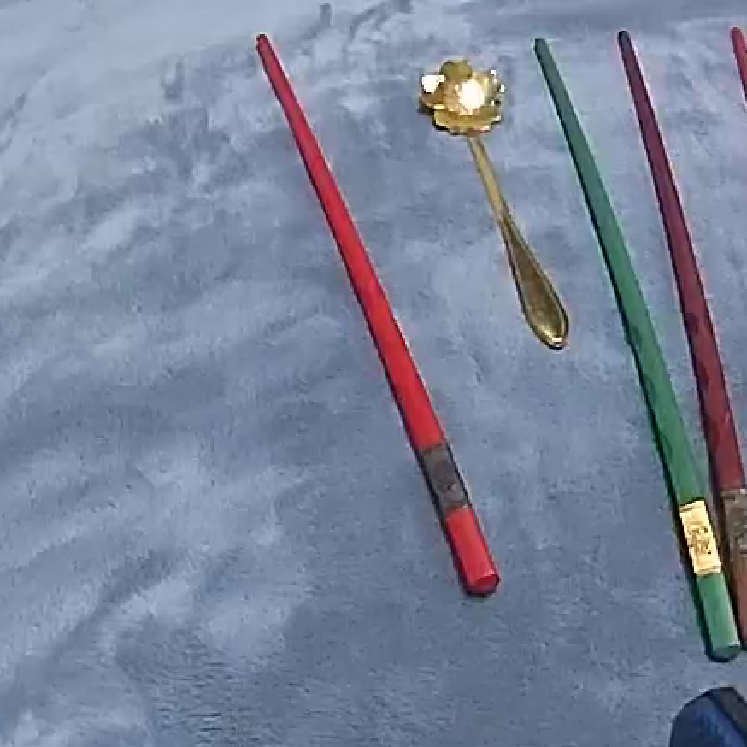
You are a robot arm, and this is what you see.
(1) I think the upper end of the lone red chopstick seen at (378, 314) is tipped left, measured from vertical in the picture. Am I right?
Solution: Yes.
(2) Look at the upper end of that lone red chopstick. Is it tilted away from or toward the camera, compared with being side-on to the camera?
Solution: Away.
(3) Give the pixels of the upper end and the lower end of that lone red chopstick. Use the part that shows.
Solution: (260, 35) and (486, 596)
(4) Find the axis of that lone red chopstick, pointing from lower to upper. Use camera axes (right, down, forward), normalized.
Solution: x=-0.28, y=-0.74, z=0.61
